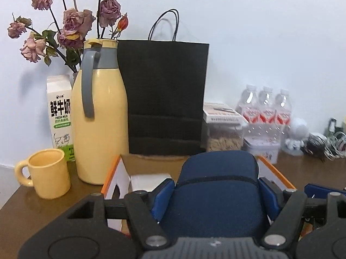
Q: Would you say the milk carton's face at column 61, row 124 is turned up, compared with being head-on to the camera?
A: No
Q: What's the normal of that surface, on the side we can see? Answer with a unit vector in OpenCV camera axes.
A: [0.57, 0.25, -0.78]
